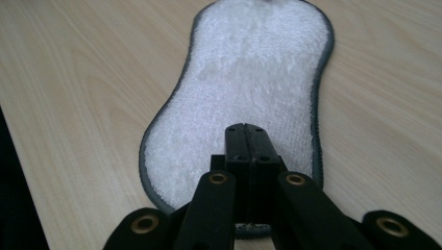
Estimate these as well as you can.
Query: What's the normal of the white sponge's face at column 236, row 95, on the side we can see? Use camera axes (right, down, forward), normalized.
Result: [-0.14, -0.40, -0.91]
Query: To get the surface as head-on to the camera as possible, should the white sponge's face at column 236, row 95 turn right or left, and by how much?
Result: turn it 5 deg right
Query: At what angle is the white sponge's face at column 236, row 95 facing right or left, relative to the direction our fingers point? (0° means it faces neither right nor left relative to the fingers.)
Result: 11 deg left
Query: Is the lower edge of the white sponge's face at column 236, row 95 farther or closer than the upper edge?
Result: closer
